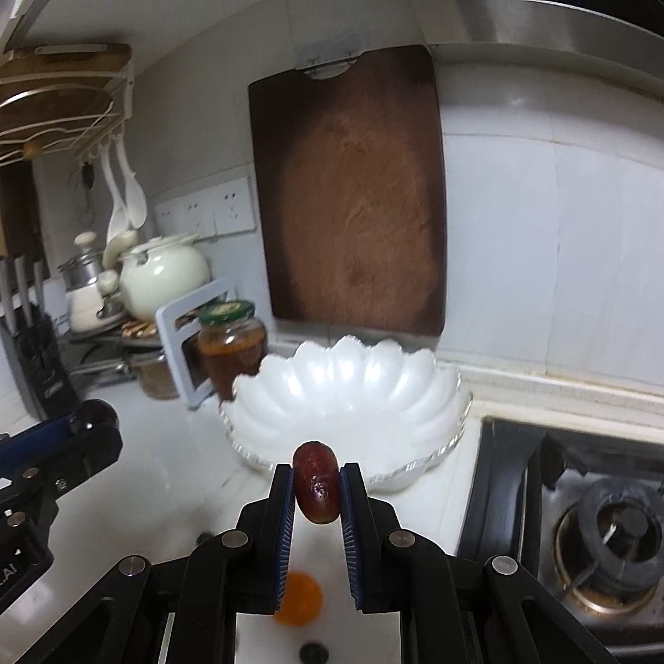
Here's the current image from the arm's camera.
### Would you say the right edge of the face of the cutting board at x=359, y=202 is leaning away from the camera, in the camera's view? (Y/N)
N

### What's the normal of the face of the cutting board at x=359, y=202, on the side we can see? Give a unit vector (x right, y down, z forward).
[-0.45, 0.34, -0.83]

